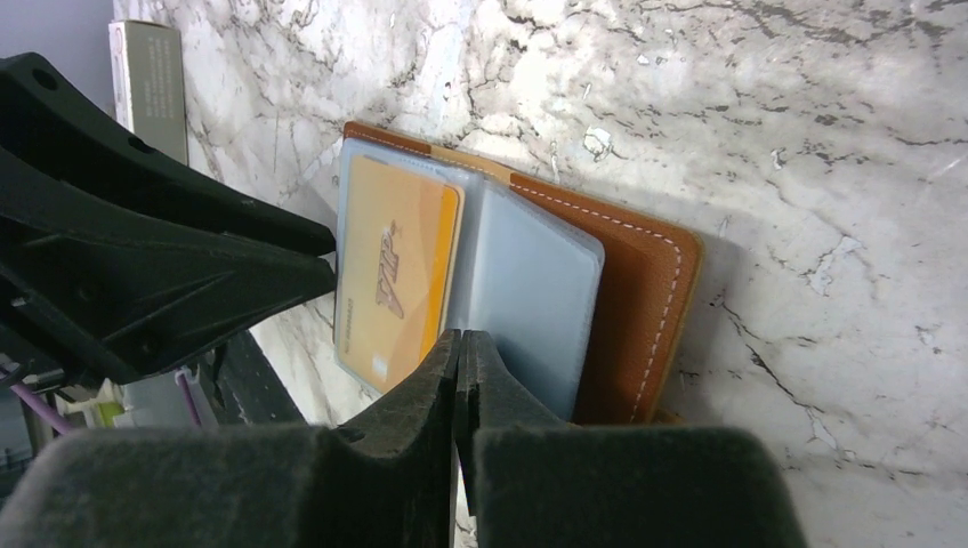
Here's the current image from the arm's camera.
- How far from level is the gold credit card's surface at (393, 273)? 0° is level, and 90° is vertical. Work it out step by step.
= Normal (right, down, forward): x=-0.69, y=0.15, z=-0.70
Up: x=-0.71, y=0.14, z=-0.69
Result: 2 deg
